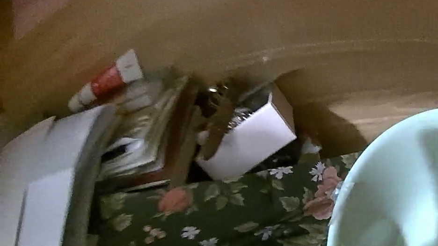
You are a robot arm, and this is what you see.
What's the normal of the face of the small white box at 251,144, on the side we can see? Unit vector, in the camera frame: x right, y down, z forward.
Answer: x=-0.12, y=0.34, z=-0.93
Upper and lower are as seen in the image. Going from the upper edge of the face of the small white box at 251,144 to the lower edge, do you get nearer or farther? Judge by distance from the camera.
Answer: farther
